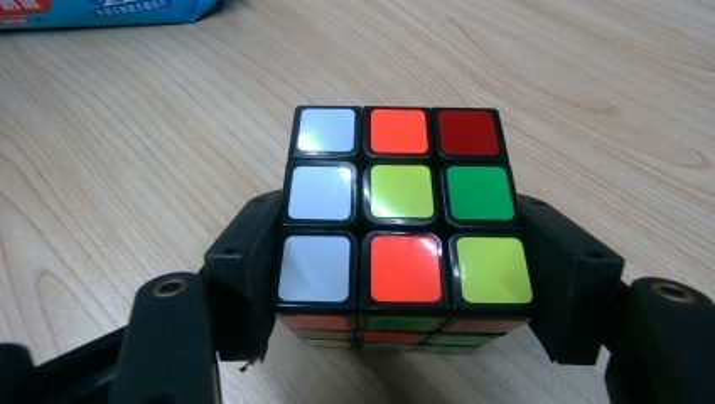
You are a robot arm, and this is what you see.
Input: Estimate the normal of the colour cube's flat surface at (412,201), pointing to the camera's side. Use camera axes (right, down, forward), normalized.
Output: (0.00, -0.46, -0.89)
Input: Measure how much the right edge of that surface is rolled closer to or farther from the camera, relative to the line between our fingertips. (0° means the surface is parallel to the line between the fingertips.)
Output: 1 degree closer
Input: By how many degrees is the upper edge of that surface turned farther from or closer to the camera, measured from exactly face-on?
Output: 28 degrees farther
